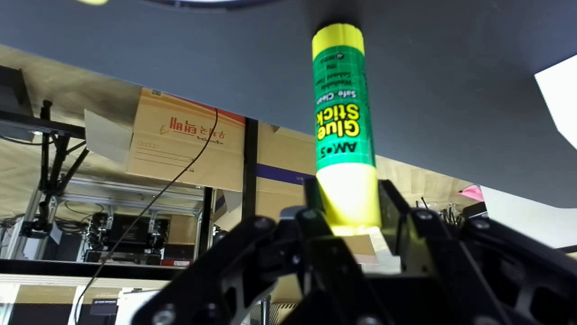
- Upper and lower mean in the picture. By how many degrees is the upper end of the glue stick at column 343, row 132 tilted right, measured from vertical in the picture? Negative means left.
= -4
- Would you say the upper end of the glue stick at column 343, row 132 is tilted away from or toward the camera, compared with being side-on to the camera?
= away
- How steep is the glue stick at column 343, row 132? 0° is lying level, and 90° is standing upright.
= 82°
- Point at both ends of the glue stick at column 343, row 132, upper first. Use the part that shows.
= column 335, row 23 and column 350, row 235
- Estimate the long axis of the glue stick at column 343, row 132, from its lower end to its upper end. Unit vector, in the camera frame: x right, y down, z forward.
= x=-0.01, y=-0.95, z=0.33
